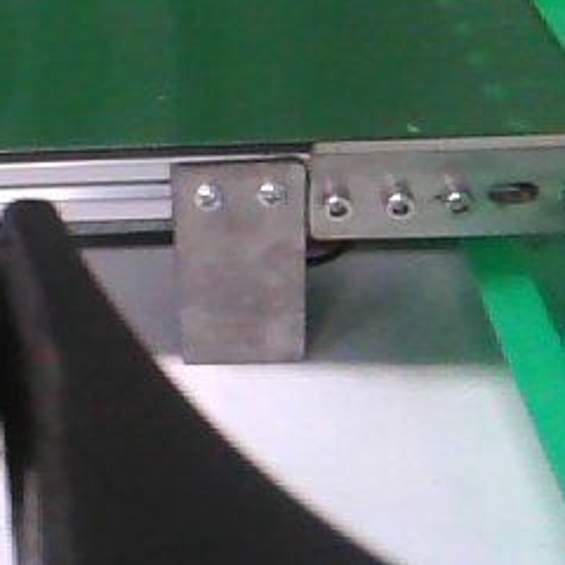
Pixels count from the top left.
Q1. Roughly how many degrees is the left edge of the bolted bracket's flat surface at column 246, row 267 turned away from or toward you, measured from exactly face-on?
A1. 8 degrees toward me

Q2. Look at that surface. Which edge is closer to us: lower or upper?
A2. the upper edge

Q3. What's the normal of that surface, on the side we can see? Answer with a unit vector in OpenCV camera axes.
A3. [0.12, 0.69, -0.71]

